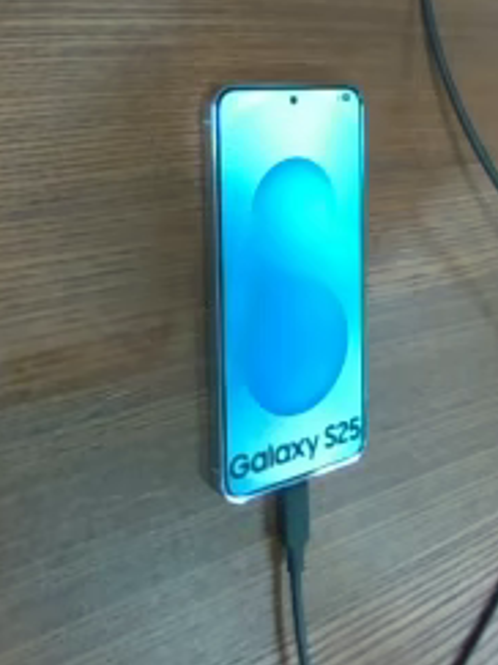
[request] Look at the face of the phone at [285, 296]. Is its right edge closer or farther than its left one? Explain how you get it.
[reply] Normal (right, down, forward): x=0.61, y=0.19, z=-0.77
Result: farther
